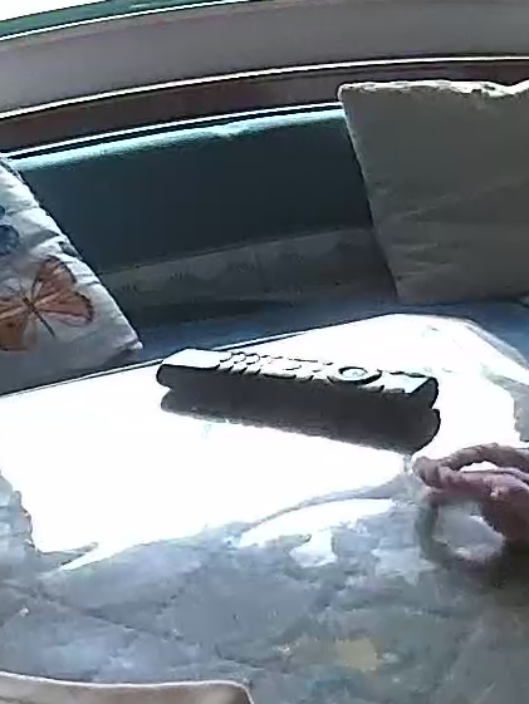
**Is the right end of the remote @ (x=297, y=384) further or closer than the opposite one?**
Closer.

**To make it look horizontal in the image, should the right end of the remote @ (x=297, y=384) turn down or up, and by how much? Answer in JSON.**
{"turn": "up", "degrees": 5}

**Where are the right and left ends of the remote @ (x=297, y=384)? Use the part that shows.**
(x=437, y=398) and (x=157, y=375)

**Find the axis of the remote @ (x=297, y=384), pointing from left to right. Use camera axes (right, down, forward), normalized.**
x=0.84, y=0.03, z=-0.54

